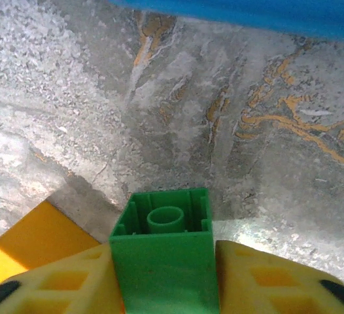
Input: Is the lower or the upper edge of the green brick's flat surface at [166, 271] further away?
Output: The lower edge.
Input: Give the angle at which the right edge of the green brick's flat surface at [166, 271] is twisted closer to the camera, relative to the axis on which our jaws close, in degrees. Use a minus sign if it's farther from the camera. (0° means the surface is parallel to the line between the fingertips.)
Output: 6
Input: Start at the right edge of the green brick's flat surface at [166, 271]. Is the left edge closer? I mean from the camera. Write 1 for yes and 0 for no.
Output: 0
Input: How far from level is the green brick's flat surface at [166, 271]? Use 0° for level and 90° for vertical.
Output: 2 degrees.
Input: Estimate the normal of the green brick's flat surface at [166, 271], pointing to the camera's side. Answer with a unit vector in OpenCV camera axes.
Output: (-0.09, 0.27, -0.96)
